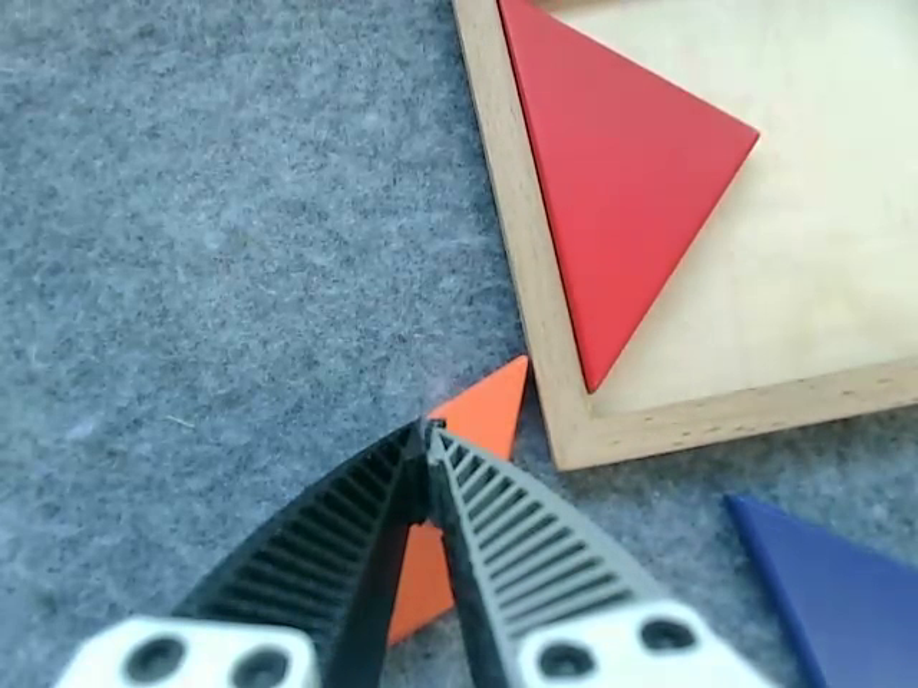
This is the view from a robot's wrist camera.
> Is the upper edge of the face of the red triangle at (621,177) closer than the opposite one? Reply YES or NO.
NO
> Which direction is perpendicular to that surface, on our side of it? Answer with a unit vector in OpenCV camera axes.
[-0.07, -0.18, -0.98]
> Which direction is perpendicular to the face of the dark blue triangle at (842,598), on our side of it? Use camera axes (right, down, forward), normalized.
[-0.07, -0.22, -0.97]
